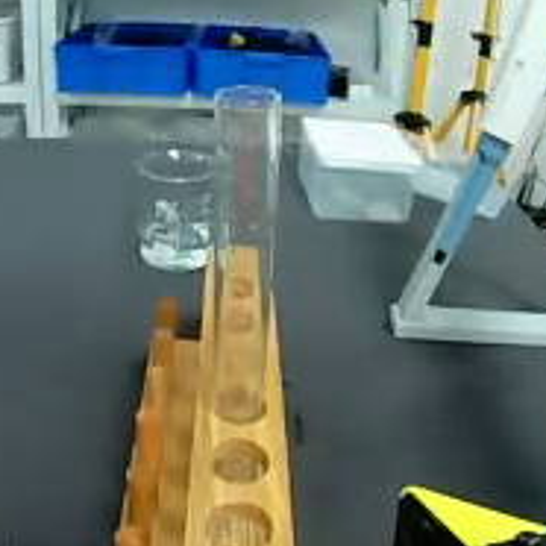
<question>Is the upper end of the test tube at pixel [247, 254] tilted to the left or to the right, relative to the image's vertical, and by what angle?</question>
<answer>right by 2°</answer>
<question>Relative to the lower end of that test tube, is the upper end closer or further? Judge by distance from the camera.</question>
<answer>closer</answer>
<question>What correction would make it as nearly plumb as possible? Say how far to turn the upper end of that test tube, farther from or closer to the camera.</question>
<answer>turn it closer to the camera by 2°</answer>
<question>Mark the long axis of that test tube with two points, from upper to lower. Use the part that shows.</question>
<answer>[251, 86] and [239, 421]</answer>
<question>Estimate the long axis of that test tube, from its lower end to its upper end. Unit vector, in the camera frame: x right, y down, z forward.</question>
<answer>[0.05, -0.89, -0.46]</answer>
